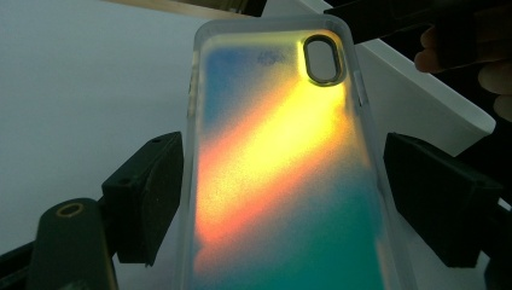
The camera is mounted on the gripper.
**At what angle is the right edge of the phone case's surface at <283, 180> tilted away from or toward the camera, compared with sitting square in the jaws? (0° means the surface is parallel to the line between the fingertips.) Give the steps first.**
Normal (right, down, forward): [-0.02, -0.46, -0.89]
Line between the fingertips: [1.00, 0.01, 0.00]
Result: Toward the camera by 2 deg

